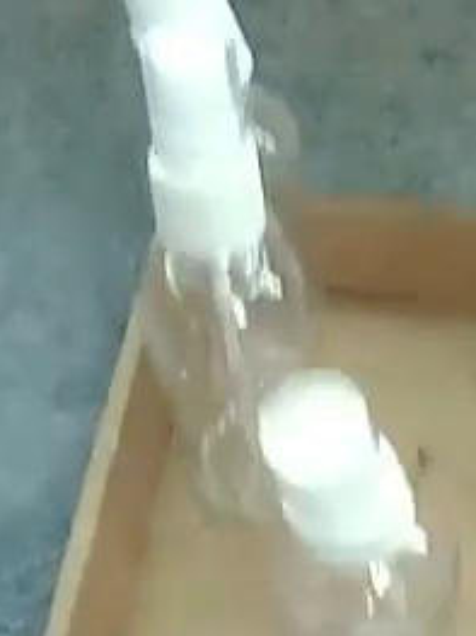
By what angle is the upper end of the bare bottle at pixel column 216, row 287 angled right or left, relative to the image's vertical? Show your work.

Ends: upper column 199, row 20; lower column 231, row 523
Result: 4 degrees left

